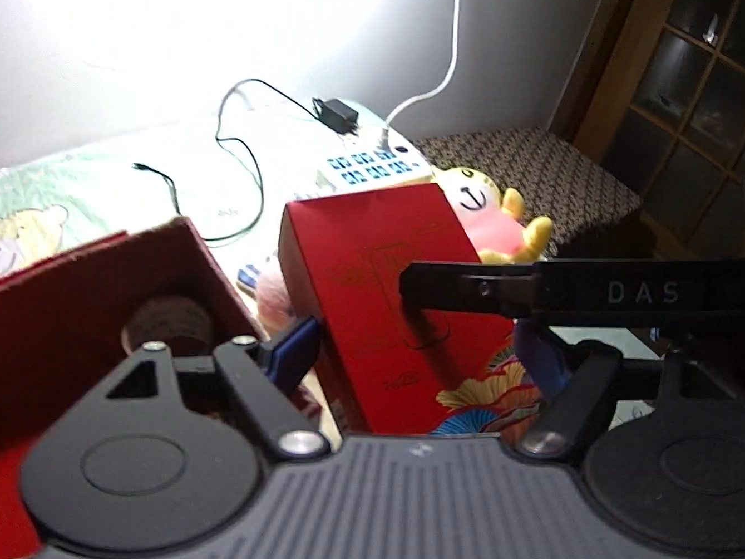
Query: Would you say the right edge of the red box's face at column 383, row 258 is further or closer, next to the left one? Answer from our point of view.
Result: Further.
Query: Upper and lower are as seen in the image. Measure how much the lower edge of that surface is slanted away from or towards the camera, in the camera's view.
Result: 13 degrees towards the camera.
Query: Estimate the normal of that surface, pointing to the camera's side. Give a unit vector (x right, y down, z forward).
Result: (0.24, -0.16, -0.96)
